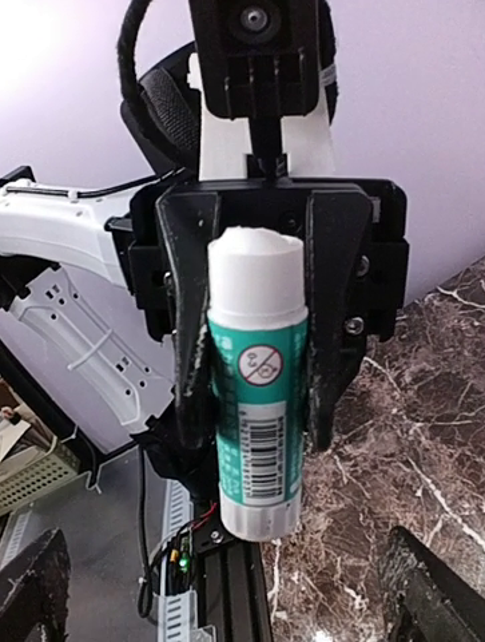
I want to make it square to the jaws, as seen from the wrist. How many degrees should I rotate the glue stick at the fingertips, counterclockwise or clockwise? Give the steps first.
Ends: upper column 256, row 226; lower column 260, row 541
Axis, lower to upper (right, down, forward): [-0.03, -0.95, -0.31]
Fingers: [-0.03, -0.43, 0.90]
Result: turn it clockwise by 2 degrees

